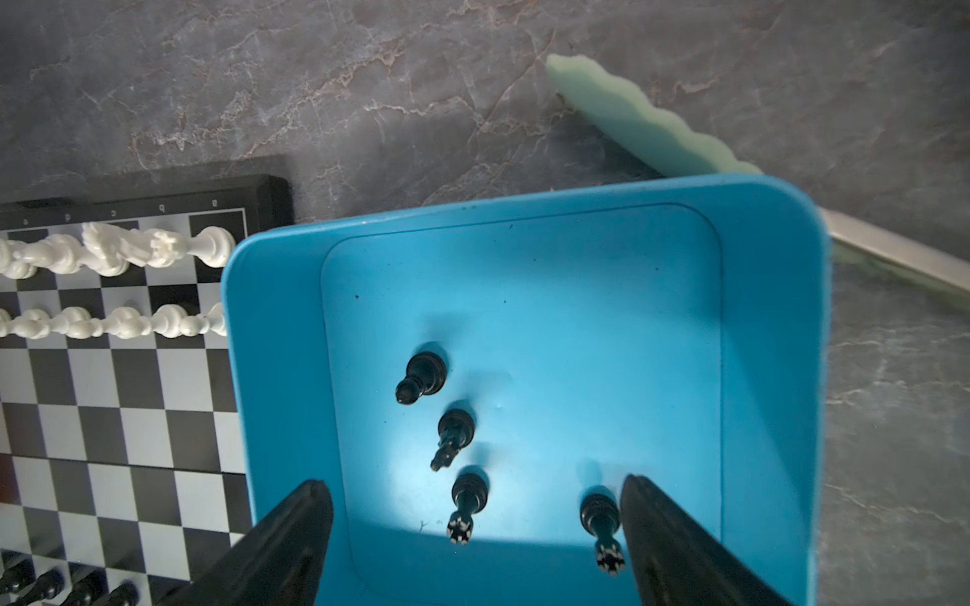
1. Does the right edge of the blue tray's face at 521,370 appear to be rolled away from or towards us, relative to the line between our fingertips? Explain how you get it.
Normal (right, down, forward): x=-0.16, y=0.13, z=-0.98
Line between the fingertips: x=1.00, y=0.00, z=0.04
Result: Towards
